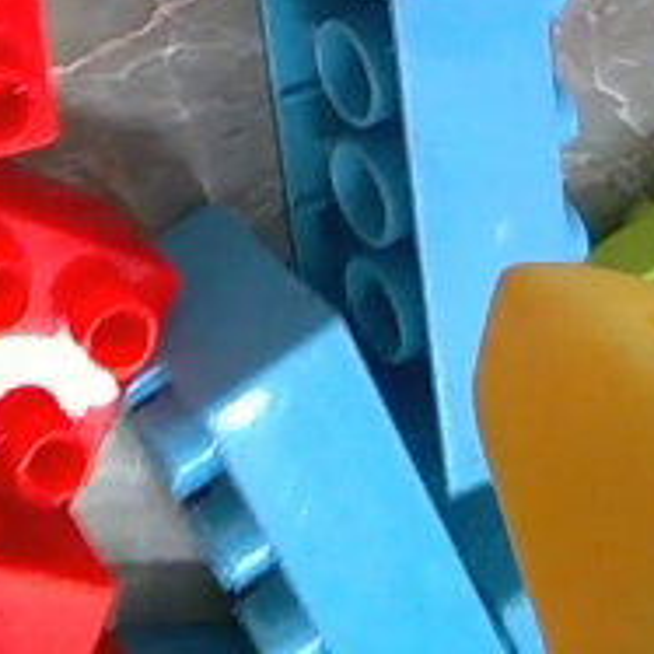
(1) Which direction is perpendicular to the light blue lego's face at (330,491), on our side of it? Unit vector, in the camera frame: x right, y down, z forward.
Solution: (0.50, 0.47, -0.73)
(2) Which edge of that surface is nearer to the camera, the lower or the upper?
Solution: The upper edge.
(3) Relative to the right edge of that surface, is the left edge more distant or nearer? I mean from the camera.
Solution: Nearer.
